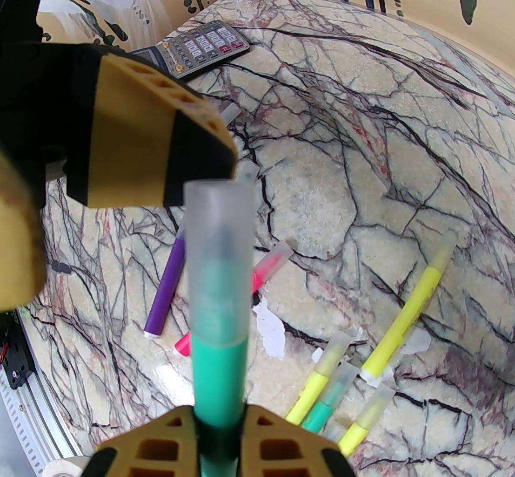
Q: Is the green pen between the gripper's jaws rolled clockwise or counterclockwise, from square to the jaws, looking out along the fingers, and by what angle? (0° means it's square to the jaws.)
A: Clockwise by 1 degree.
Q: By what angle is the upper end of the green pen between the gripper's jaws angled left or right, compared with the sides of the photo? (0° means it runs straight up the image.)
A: 0 degrees.
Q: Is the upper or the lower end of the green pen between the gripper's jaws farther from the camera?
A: Lower.
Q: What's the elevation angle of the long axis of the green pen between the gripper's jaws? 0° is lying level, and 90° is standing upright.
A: 34 degrees.
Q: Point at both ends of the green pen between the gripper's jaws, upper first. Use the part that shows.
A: (220, 180) and (219, 476)
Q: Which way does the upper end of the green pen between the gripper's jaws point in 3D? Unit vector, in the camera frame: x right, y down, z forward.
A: x=0.03, y=-0.97, z=-0.25
